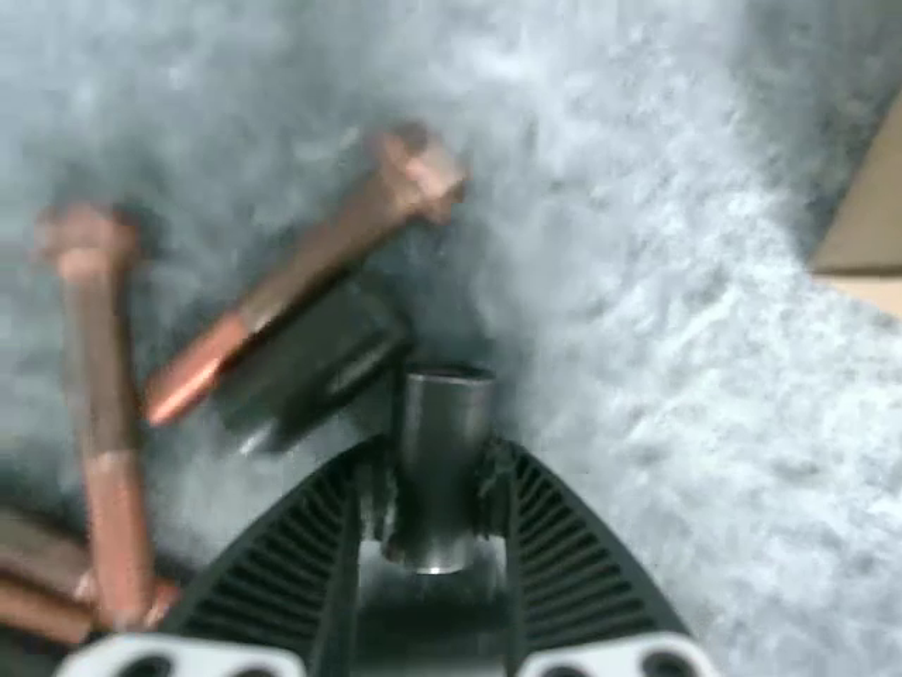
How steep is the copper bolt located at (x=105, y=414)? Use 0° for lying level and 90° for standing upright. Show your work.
Ends: lower (x=130, y=629); upper (x=82, y=205)
Axis, upper to lower (right, down, forward): x=0.10, y=1.00, z=0.03
Up: x=-0.07, y=0.12, z=-0.99
Result: 5 deg.

